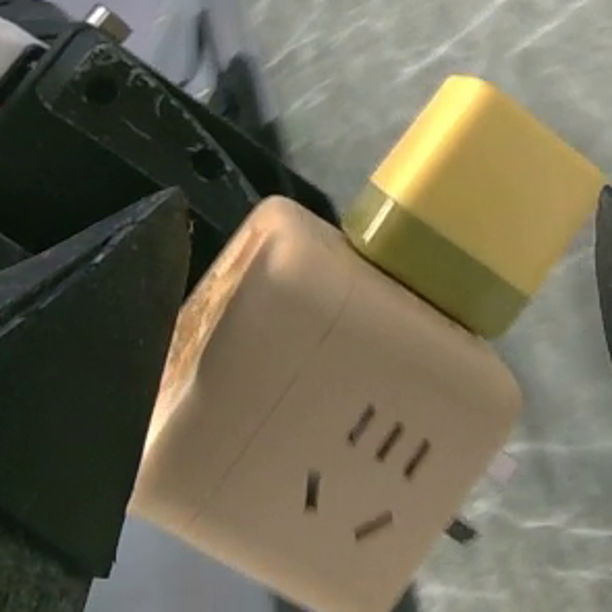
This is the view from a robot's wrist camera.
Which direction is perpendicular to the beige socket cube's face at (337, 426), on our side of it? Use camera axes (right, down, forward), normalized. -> x=0.14, y=0.26, z=-0.96
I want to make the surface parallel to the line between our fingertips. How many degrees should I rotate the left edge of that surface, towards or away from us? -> Turn it 16° away from us.
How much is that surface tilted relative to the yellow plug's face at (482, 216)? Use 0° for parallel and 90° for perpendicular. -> 13°.
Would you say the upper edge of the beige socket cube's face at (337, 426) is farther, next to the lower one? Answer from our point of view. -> No.
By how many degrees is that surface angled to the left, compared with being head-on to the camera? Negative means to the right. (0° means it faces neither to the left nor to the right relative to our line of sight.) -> -11
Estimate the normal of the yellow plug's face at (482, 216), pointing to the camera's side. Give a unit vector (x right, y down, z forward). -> x=0.21, y=0.05, z=-0.98
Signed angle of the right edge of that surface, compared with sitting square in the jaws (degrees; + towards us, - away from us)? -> -20
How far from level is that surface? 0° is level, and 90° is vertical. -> 72°.
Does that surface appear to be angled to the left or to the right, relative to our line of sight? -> Right.
